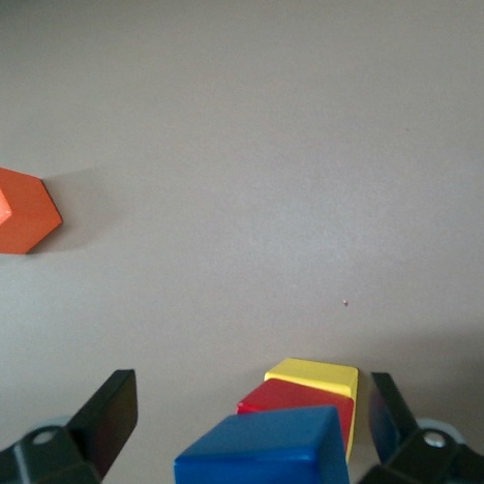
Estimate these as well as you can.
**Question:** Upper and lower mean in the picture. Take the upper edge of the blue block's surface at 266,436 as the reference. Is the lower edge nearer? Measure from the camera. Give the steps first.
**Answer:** Normal (right, down, forward): (-0.11, -0.99, 0.12)
Result: Yes

